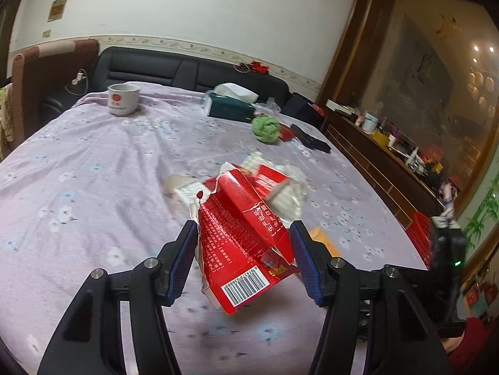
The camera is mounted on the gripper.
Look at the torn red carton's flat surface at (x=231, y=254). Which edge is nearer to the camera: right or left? The right edge.
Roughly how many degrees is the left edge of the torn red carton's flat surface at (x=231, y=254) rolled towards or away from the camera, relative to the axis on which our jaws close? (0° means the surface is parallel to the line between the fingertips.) 7° away from the camera.
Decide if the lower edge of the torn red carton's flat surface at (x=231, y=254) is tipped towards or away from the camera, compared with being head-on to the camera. Towards the camera.
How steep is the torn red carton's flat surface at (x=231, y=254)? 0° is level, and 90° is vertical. 35°.
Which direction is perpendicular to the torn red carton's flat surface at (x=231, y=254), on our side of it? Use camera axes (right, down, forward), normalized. x=-0.09, y=-0.46, z=-0.88
